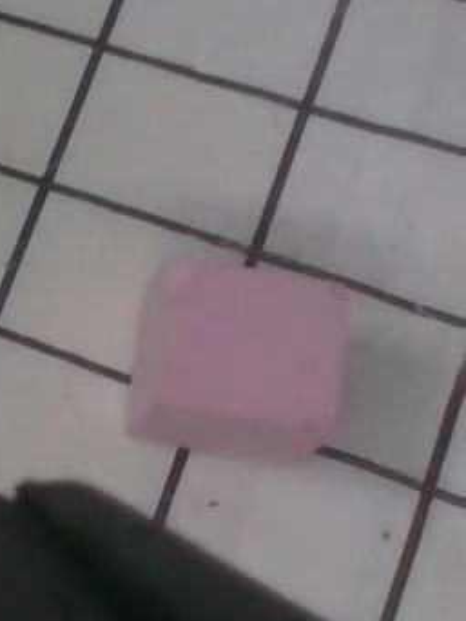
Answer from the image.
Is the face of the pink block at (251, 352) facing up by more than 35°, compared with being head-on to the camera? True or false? false
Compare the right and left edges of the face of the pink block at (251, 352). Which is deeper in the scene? the right edge
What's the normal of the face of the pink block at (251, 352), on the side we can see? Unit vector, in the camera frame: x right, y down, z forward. (0.22, -0.27, -0.94)
